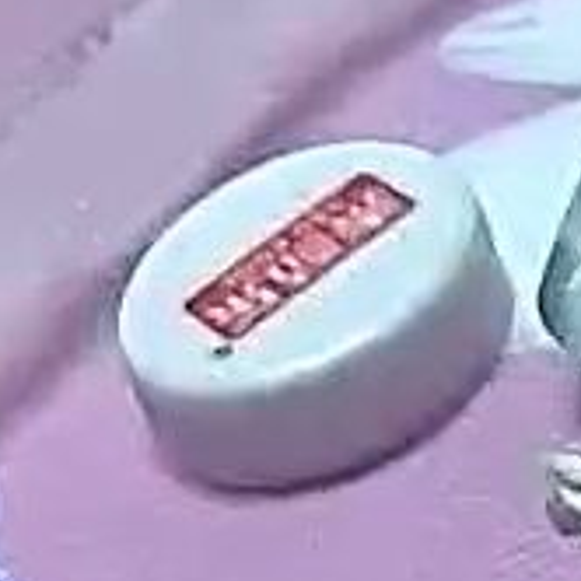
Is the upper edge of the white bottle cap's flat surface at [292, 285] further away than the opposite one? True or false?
True

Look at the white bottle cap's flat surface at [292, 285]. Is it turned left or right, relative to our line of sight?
Left

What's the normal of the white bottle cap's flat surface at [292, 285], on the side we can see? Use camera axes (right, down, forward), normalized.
(-0.34, -0.76, -0.56)

